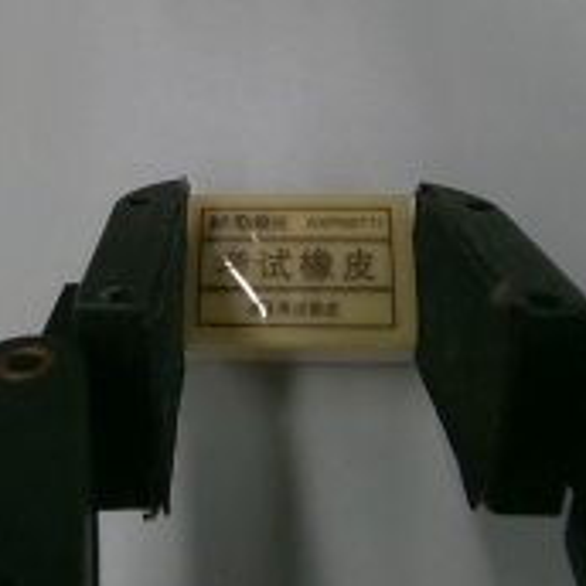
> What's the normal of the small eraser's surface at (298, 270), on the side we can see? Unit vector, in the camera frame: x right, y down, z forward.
(0.00, -0.25, -0.97)
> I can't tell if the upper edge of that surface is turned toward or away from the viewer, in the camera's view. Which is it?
Away from the viewer.
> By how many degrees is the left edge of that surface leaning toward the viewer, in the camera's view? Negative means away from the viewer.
0
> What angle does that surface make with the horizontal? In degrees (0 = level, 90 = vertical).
2 deg.
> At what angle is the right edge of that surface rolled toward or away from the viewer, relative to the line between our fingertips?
5 deg toward the viewer.
